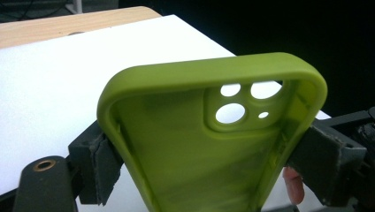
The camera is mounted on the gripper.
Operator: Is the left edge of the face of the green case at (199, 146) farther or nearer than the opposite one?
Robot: Nearer
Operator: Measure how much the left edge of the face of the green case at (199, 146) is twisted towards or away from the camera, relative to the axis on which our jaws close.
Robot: 7° towards
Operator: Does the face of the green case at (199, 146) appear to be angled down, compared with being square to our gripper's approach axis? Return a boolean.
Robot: True
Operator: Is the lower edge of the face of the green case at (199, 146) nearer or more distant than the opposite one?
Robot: More distant
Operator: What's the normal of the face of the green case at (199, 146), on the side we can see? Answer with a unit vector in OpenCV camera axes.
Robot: [0.12, 0.55, -0.82]
